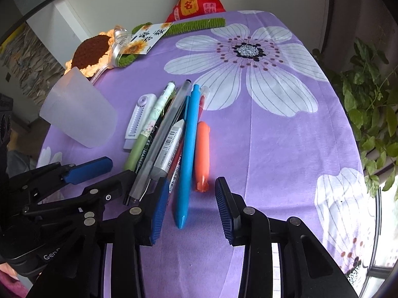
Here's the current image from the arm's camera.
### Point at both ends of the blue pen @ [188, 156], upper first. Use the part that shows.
[196, 84] and [180, 228]

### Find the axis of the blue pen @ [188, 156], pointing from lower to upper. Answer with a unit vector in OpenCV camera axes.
(0.09, -0.96, 0.28)

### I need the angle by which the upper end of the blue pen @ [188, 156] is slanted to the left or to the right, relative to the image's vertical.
6 degrees to the right.

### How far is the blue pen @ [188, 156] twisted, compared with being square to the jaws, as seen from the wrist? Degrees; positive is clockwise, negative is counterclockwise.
7

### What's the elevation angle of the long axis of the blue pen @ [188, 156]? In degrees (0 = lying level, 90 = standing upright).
6 degrees.

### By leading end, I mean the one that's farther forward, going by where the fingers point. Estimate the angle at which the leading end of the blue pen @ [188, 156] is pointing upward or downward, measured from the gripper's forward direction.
56 degrees upward.

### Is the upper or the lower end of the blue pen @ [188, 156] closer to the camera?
The lower end.

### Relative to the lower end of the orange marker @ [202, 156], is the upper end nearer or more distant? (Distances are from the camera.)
More distant.

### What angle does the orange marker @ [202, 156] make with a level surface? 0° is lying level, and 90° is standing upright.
1 degree.

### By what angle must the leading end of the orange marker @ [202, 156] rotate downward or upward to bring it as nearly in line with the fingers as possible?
Turn it 50 degrees downward.

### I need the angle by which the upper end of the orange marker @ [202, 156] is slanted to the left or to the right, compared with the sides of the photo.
2 degrees to the right.

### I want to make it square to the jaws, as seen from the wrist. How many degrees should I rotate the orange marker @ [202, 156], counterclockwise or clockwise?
Turn it 4 degrees counterclockwise.

